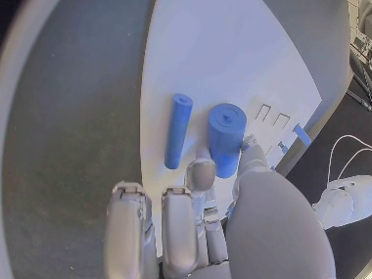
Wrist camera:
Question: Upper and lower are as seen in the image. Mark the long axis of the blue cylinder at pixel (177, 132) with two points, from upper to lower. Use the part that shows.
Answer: (184, 95) and (171, 169)

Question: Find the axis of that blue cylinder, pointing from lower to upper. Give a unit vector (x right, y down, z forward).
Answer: x=0.22, y=-0.80, z=-0.55

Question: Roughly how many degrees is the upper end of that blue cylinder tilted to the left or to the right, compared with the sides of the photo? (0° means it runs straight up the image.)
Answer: 11 degrees to the right

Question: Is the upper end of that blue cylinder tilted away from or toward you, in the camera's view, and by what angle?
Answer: 34 degrees toward me

